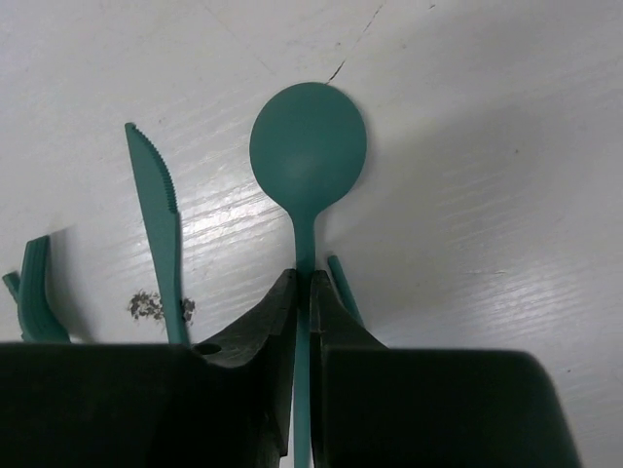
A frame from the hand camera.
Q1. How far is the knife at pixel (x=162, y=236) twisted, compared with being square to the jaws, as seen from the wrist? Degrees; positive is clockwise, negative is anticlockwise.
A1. -6

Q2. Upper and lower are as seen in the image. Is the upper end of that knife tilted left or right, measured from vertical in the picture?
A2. Left.

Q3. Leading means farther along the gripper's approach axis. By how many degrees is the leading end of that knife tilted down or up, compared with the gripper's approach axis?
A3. Up by 51°.

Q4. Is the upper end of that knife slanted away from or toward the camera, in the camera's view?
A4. Toward.

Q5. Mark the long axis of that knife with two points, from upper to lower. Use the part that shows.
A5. (x=144, y=122) and (x=180, y=347)

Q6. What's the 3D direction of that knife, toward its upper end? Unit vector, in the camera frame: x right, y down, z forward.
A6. [-0.09, -0.98, -0.20]

